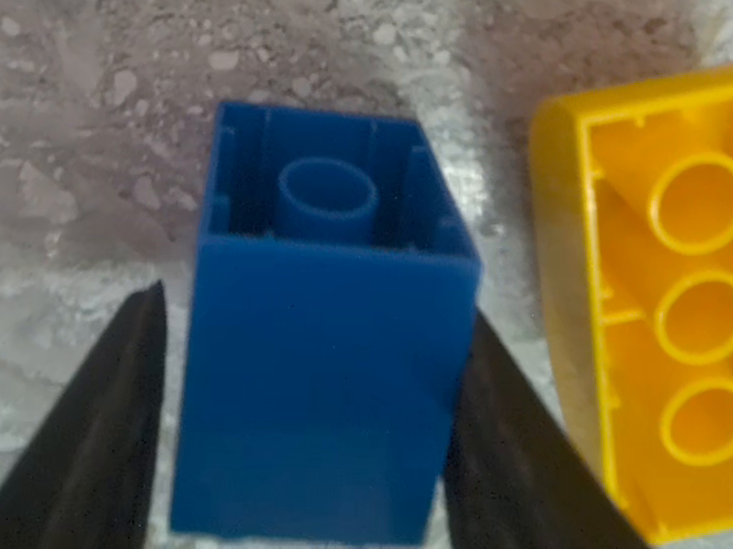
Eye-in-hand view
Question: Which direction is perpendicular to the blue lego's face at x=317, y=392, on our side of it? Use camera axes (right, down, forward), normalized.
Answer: x=0.10, y=0.58, z=-0.81

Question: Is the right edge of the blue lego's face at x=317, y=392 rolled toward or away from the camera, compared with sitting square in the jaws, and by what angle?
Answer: 1° away from the camera

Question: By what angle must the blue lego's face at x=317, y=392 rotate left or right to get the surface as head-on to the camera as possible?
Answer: turn it 3° left

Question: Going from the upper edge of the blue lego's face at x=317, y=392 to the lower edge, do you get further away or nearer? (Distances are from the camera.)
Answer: further away

